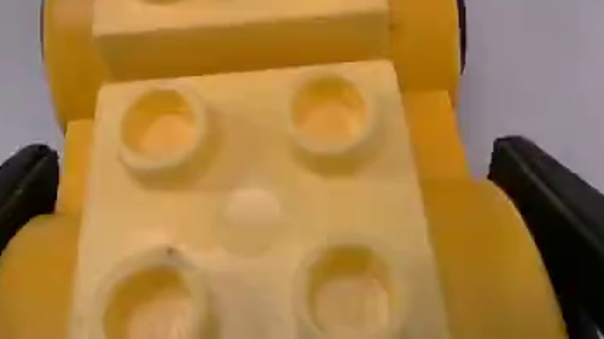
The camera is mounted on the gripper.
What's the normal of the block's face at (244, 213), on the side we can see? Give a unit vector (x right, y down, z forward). [-0.01, -0.39, -0.92]
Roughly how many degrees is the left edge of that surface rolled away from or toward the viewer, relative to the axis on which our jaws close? Away by 1°.
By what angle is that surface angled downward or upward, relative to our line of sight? Up by 20°.
